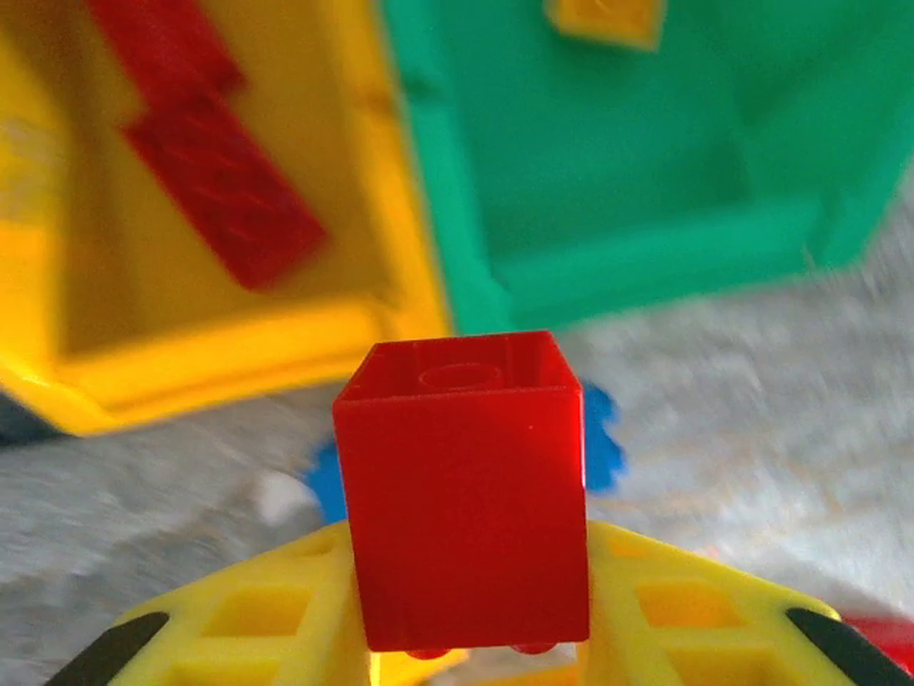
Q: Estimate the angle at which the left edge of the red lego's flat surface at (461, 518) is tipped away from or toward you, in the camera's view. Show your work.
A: Normal (right, down, forward): [0.00, 0.22, -0.98]
Result: 0 deg
